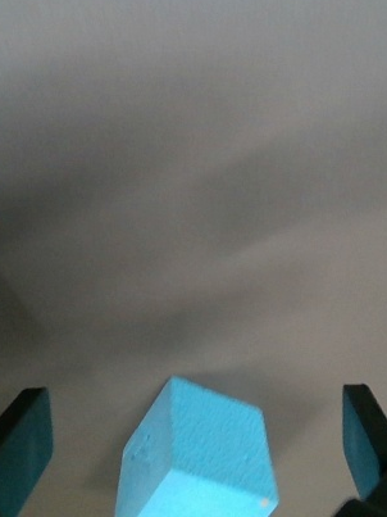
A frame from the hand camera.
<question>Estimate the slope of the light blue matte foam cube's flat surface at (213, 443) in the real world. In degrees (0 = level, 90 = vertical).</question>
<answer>90°.</answer>
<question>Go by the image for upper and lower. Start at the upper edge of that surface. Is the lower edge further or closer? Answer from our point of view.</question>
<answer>Closer.</answer>
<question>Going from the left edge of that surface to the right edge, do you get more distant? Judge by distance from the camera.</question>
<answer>Yes.</answer>
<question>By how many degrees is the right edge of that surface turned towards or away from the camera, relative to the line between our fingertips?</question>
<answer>Away by 31°.</answer>
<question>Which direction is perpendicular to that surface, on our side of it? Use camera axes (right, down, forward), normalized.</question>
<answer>[0.48, -0.77, -0.41]</answer>
